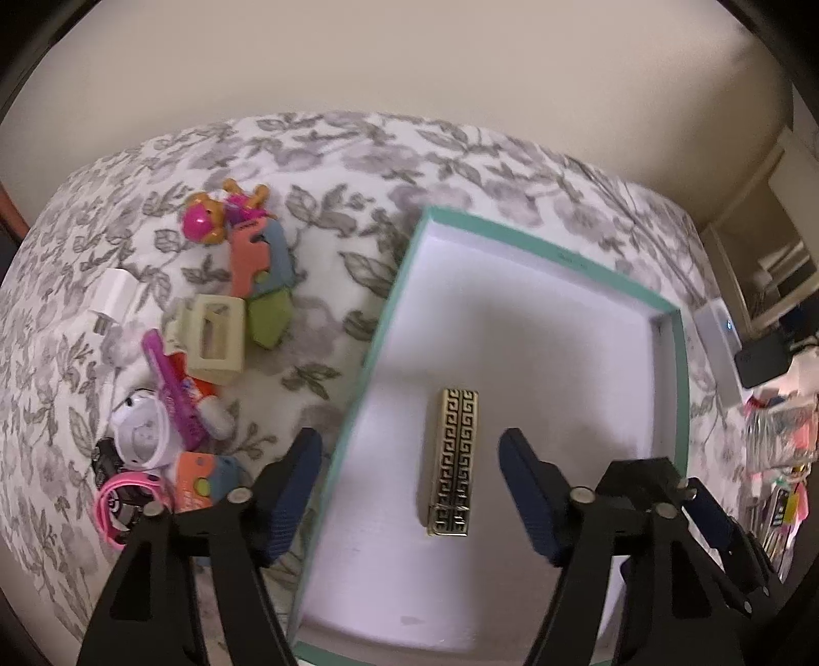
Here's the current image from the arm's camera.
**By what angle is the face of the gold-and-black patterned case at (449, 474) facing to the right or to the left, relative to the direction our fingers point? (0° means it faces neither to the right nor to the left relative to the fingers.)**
4 deg right

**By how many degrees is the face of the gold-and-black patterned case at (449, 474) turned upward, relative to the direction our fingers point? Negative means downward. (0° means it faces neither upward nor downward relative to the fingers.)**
37

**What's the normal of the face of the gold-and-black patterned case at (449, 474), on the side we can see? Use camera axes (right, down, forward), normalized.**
(0.07, -0.43, -0.90)

